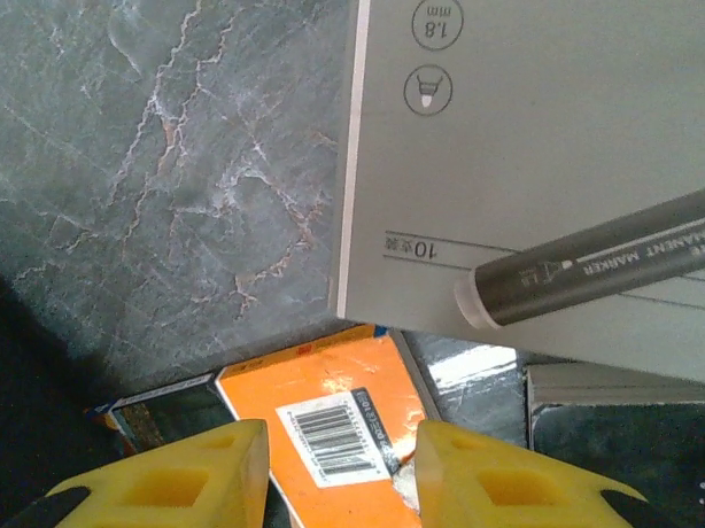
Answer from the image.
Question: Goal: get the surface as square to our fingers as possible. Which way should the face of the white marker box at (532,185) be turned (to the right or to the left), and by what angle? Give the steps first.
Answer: Normal (right, down, forward): [-0.23, 0.38, -0.90]
Fingers: [-0.02, -0.42, 0.91]
Result: Turn it 15° right.

